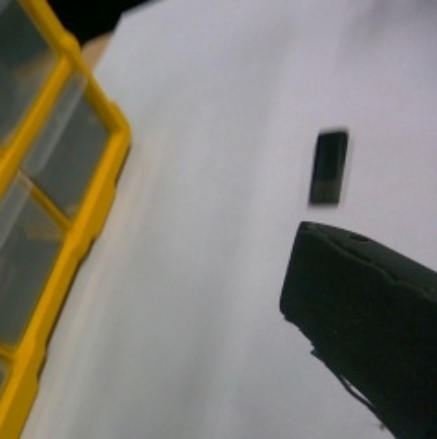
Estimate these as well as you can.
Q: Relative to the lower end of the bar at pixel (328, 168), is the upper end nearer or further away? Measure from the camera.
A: further away
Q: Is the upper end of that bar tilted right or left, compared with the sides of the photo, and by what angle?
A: right by 8°
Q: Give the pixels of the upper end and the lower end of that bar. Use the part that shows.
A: (333, 128) and (323, 207)
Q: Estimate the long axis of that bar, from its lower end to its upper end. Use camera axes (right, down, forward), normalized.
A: (0.20, -0.83, 0.52)
